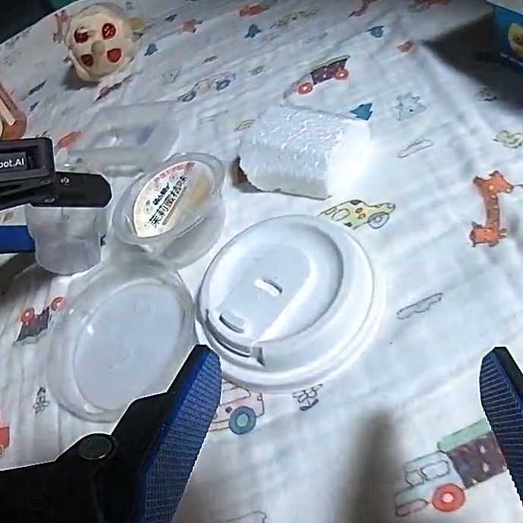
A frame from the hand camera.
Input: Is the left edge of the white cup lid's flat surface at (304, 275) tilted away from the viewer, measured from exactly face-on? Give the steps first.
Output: Normal (right, down, forward): x=-0.37, y=-0.57, z=-0.73
Result: Yes.
